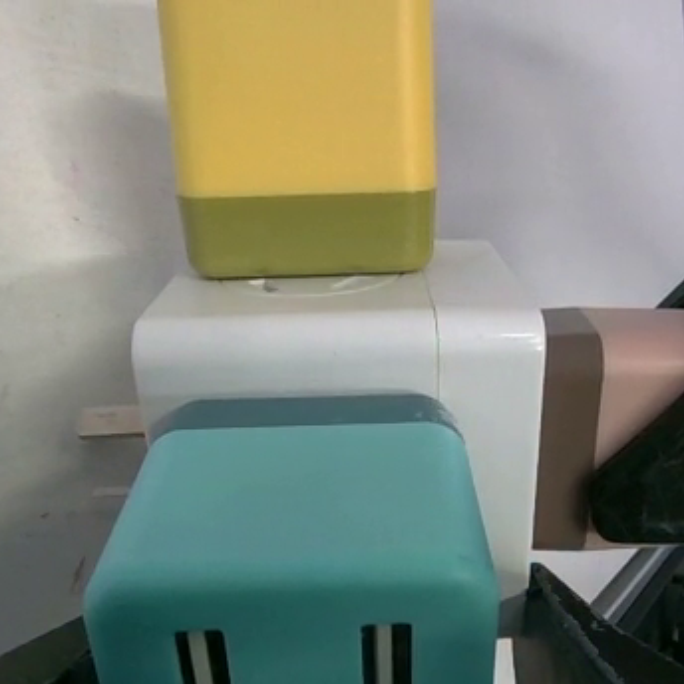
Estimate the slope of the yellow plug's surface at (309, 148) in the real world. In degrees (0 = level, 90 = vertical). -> 56°
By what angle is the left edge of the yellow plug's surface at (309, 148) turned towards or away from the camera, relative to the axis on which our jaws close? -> towards the camera by 5°
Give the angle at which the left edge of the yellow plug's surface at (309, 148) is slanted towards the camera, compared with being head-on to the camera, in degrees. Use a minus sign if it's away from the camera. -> -2
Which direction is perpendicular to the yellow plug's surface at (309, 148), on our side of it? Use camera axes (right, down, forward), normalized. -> x=0.01, y=0.24, z=-0.97
